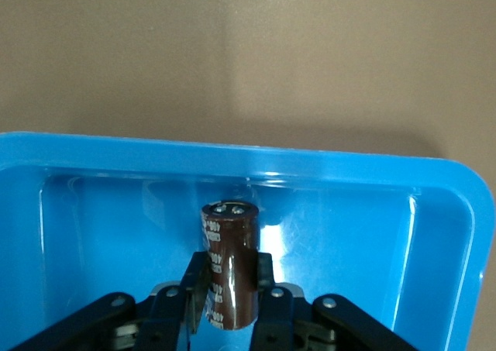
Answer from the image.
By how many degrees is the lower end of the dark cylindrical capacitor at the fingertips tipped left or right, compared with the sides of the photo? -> 3 degrees right
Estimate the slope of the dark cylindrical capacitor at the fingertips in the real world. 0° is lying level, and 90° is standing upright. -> 0 degrees
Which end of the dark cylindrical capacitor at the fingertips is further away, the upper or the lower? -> lower
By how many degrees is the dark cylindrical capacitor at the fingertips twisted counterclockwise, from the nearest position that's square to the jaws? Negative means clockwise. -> 1
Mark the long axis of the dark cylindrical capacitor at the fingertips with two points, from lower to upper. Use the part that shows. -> (x=236, y=329) and (x=229, y=200)
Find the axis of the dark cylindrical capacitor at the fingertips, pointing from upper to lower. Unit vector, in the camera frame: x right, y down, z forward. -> x=0.04, y=0.98, z=0.20
